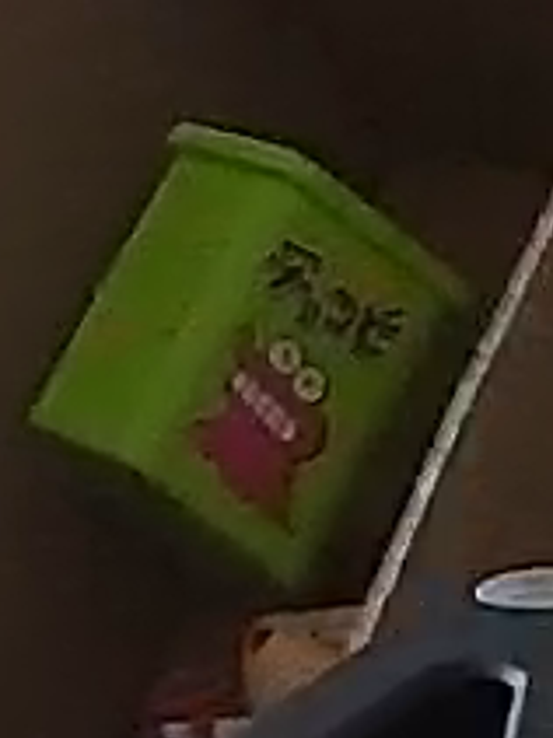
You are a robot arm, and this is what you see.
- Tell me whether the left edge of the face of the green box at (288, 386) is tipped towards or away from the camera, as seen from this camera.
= towards
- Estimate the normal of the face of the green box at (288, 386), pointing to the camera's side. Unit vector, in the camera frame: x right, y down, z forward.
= [0.24, -0.12, -0.96]
